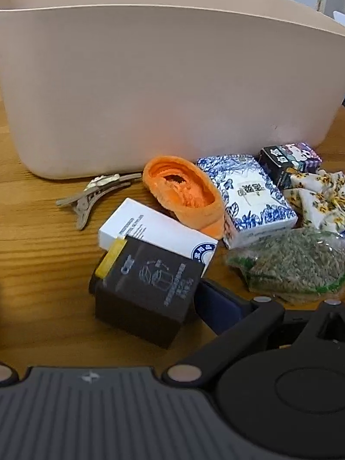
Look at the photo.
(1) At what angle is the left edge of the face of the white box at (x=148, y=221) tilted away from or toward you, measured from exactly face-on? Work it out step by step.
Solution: Normal (right, down, forward): [0.07, -0.61, -0.79]
Result: Toward me by 1°.
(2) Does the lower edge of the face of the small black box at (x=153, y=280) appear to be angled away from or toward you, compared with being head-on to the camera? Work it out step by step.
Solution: Normal (right, down, forward): [0.18, -0.65, -0.74]
Result: Toward me.
